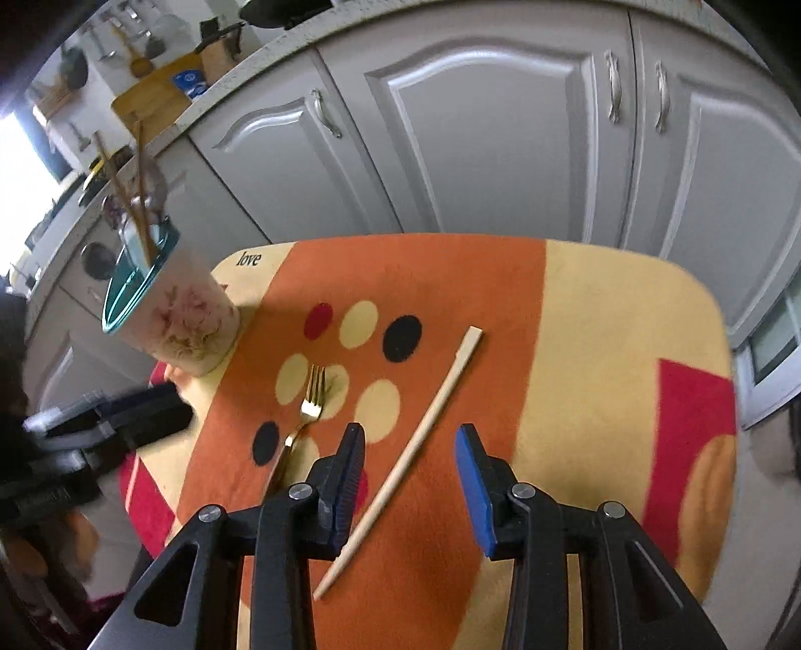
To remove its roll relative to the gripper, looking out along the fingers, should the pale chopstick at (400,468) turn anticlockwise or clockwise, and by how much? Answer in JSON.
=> {"turn": "anticlockwise", "degrees": 35}
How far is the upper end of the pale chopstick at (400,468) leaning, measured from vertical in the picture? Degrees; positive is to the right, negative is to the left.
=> 31
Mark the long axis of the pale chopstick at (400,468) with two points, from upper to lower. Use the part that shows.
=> (478,328) and (314,599)
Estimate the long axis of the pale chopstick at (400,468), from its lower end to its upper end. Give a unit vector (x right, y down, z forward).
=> [0.51, -0.79, 0.35]
